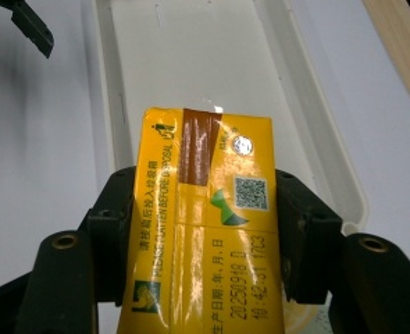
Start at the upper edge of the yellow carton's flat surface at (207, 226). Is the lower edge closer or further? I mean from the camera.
Closer.
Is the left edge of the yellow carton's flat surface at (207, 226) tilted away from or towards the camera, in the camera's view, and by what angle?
Towards the camera by 7°.
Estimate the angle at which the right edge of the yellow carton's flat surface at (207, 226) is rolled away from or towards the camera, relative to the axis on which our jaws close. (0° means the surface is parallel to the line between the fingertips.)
0°.
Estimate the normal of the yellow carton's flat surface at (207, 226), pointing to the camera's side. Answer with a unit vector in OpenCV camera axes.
(0.11, -0.38, -0.92)
